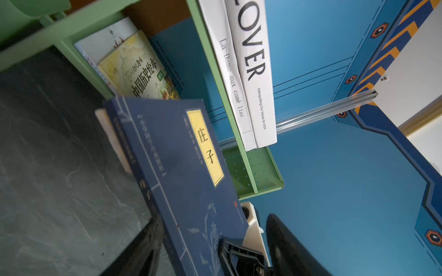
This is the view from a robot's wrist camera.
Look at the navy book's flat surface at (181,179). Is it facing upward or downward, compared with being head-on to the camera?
Up.
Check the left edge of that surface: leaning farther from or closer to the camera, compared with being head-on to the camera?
Closer.
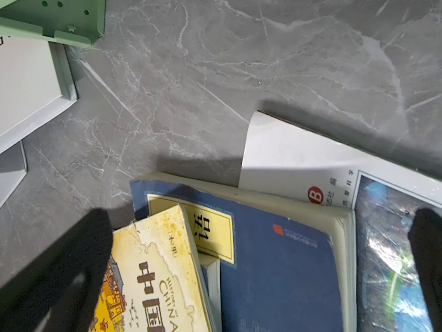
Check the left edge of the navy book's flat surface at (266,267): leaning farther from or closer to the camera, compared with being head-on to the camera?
Farther.
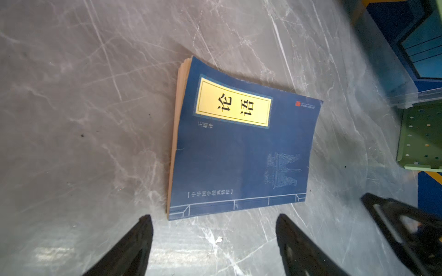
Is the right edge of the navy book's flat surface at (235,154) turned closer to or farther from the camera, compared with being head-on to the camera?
Farther.
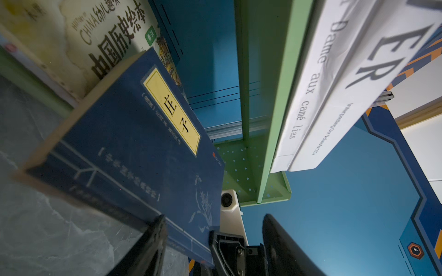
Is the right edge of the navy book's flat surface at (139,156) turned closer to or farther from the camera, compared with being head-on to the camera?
Farther.
